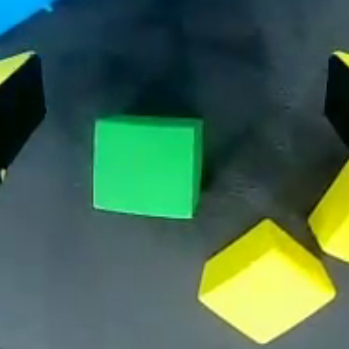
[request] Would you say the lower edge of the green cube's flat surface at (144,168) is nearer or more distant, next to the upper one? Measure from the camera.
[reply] More distant
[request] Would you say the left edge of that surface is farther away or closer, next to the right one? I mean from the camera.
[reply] Farther away
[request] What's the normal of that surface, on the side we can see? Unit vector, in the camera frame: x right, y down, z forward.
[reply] [-0.16, 0.21, -0.96]
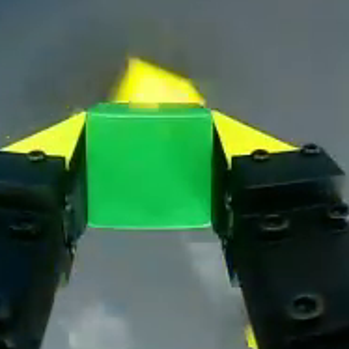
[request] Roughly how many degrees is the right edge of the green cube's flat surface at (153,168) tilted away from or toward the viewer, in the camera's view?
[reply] 1 degree away from the viewer
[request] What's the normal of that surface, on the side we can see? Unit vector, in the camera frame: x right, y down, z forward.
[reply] [0.07, 0.26, -0.96]
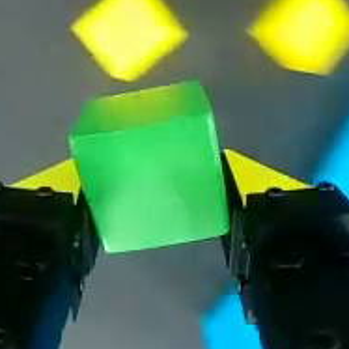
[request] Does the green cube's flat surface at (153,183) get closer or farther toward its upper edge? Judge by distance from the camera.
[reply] Closer
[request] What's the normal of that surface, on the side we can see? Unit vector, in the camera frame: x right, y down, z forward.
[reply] [0.05, 0.40, -0.91]
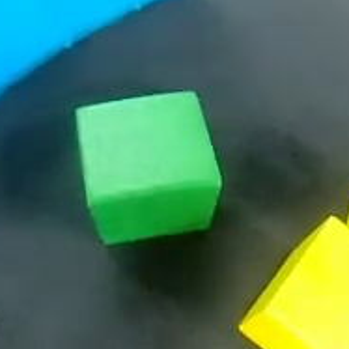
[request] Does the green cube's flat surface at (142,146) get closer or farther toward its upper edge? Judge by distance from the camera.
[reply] Farther
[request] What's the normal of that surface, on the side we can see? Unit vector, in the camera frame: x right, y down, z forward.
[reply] [-0.01, -0.49, -0.87]
